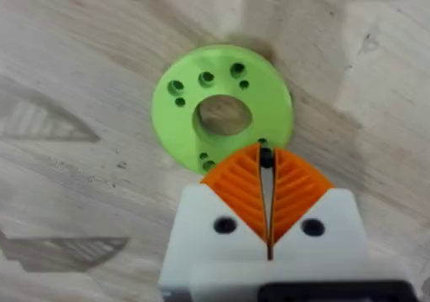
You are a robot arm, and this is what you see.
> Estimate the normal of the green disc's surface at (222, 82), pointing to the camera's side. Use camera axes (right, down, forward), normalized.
x=-0.11, y=0.51, z=-0.85
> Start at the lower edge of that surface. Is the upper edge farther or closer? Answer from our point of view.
closer
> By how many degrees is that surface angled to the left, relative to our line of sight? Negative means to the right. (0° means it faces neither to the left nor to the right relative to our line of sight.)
6
